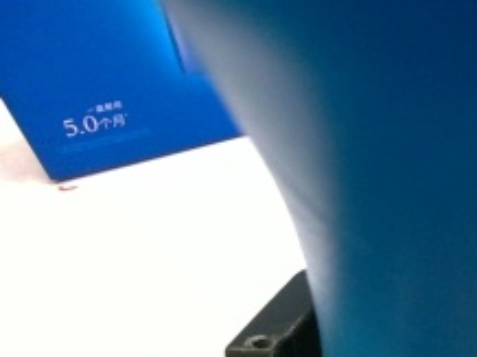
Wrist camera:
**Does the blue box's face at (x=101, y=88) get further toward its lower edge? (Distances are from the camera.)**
yes

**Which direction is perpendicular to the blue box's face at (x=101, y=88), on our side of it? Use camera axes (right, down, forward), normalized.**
x=0.26, y=0.37, z=-0.89

